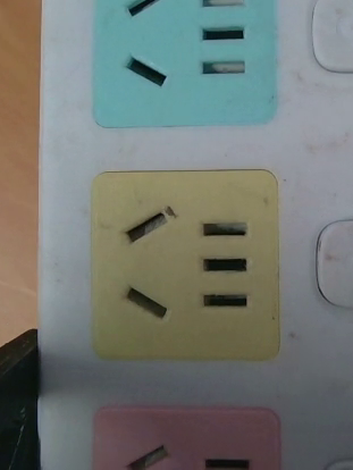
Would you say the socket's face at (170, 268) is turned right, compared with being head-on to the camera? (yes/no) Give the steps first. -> Normal (right, down, forward): x=-0.19, y=0.03, z=-0.98
Result: No.
